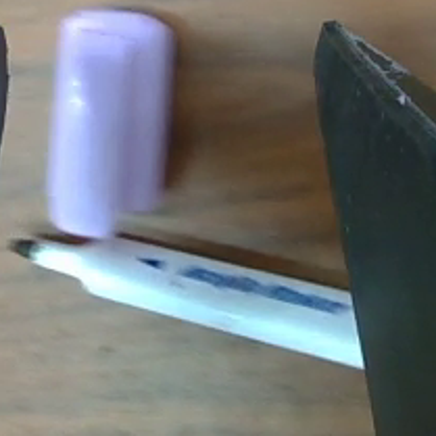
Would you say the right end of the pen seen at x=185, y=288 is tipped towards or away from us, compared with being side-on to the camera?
towards
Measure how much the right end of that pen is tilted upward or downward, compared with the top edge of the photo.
15 degrees down
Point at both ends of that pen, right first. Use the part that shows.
x=366, y=335 and x=11, y=241
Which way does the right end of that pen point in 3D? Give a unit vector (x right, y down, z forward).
[0.95, 0.21, -0.21]
